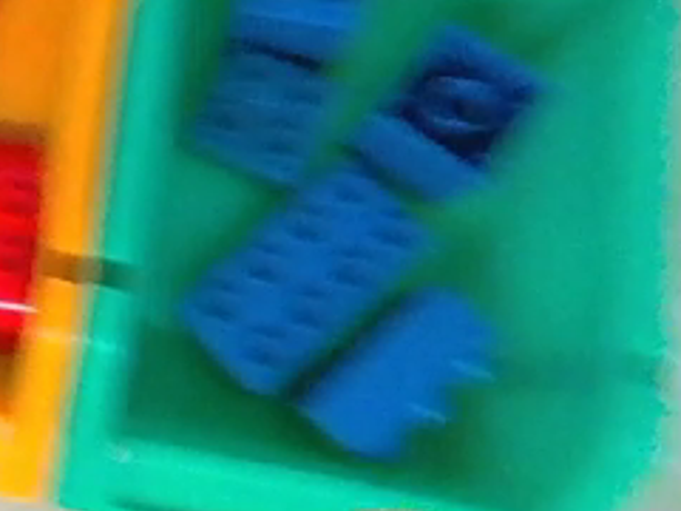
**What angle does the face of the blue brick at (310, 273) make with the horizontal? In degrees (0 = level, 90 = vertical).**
4°

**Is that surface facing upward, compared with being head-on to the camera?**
yes

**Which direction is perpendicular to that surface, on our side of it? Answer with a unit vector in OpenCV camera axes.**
x=0.18, y=-0.19, z=-0.97

